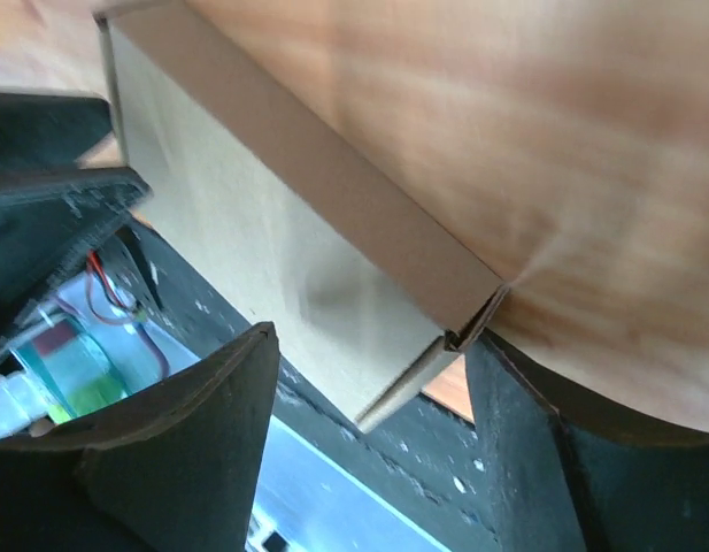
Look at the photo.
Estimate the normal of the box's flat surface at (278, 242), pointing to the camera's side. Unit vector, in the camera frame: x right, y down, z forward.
(-0.63, 0.51, -0.59)
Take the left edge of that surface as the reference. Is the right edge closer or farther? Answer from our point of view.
Closer.
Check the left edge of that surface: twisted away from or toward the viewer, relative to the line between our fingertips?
Away from the viewer.
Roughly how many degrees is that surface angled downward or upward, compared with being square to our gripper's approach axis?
11 deg upward.
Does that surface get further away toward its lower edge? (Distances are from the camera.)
Yes.
